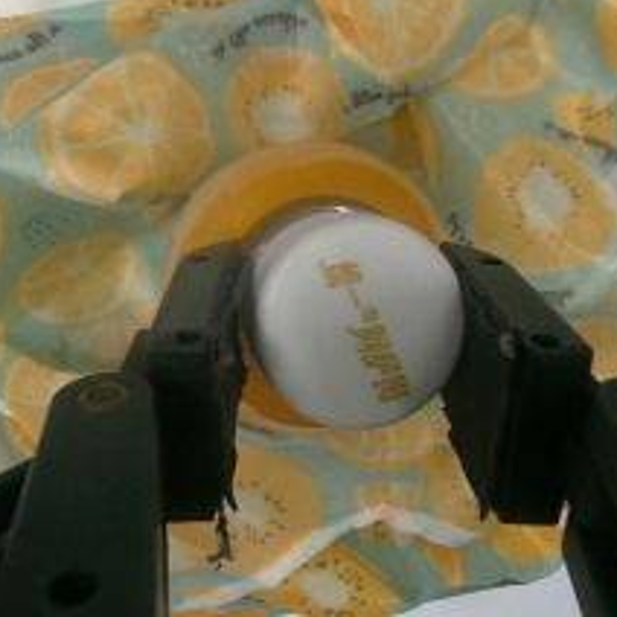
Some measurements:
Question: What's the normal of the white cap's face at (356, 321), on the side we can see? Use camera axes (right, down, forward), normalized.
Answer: x=0.13, y=0.02, z=-0.99

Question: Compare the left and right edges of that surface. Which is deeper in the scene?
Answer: Right

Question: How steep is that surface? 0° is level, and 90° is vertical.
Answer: 8°

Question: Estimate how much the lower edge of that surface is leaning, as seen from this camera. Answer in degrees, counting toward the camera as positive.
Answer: -2

